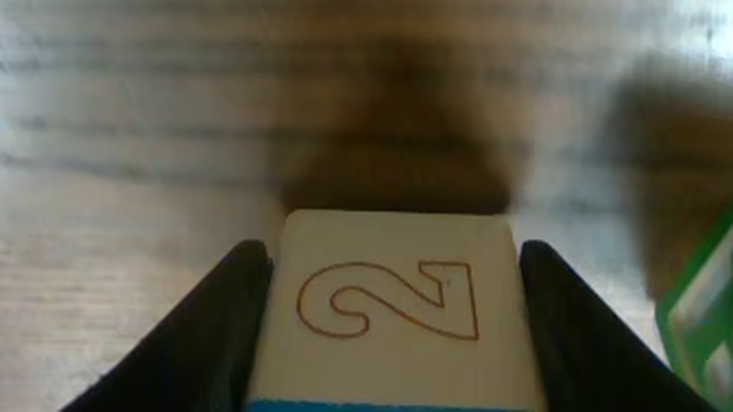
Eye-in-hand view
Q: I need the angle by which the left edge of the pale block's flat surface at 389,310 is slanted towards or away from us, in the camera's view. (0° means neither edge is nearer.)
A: 5 degrees towards us
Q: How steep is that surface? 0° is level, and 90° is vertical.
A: 80 degrees
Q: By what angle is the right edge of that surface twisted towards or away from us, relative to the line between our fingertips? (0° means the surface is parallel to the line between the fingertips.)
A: 4 degrees away from us
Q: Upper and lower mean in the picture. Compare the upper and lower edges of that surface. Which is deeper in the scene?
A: the upper edge
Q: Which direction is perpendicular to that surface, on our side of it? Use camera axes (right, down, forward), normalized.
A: (0.05, -0.78, -0.62)
